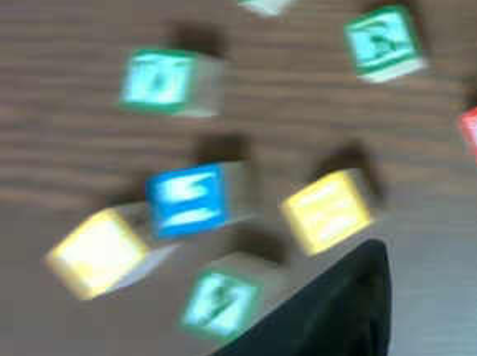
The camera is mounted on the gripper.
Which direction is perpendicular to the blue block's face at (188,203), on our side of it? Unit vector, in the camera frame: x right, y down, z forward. x=-0.41, y=0.05, z=-0.91
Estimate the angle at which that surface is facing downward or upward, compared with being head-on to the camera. downward by 6°
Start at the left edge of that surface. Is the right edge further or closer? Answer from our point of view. closer
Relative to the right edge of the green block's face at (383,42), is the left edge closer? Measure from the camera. no
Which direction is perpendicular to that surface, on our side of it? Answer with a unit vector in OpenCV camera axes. x=-0.43, y=0.06, z=-0.90
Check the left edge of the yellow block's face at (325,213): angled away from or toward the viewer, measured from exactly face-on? away from the viewer
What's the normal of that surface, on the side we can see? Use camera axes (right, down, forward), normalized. x=-0.42, y=0.07, z=-0.90
